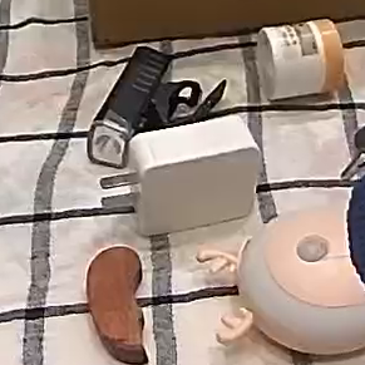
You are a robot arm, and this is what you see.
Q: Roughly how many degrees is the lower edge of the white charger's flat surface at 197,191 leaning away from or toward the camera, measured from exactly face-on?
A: 43° away
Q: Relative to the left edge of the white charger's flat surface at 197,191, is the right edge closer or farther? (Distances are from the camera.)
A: farther
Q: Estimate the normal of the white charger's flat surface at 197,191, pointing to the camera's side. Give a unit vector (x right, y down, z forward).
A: (0.27, 0.65, -0.71)
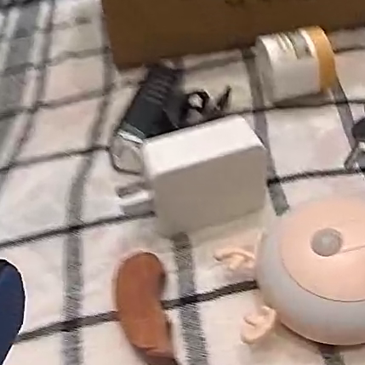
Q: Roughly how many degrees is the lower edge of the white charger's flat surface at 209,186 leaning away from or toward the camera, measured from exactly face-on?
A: 42° away
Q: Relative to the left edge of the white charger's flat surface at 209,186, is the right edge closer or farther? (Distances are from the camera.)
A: farther
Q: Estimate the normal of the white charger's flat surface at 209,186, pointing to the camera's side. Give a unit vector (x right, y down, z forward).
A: (0.27, 0.63, -0.72)
